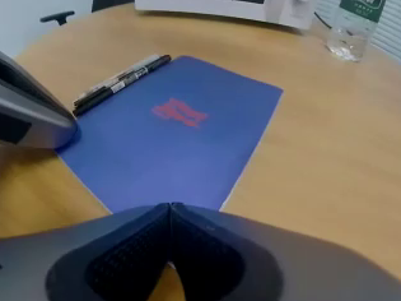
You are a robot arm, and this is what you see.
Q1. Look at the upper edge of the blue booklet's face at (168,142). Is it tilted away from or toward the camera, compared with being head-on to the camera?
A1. away from the camera

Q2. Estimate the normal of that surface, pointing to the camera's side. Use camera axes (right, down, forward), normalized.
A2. x=0.11, y=-0.61, z=-0.79

